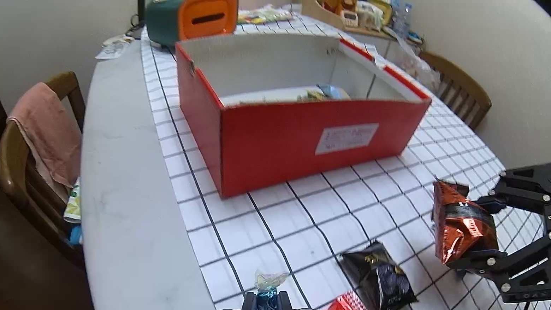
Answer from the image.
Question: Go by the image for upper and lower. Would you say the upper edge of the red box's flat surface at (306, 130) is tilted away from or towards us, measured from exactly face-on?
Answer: Towards.

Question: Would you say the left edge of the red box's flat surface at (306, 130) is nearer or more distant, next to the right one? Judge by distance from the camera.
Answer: Nearer.

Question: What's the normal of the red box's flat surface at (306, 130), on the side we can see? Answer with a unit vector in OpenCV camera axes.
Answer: x=0.41, y=0.68, z=-0.61

